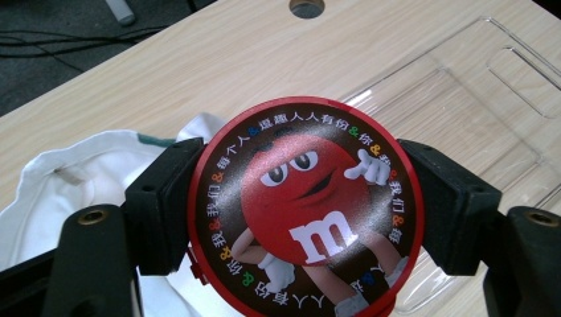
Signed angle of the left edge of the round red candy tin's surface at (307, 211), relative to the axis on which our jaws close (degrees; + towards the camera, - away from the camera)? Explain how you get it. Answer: Normal (right, down, forward): x=0.00, y=-0.20, z=-0.98
Line between the fingertips: x=1.00, y=0.01, z=0.00
Result: 0
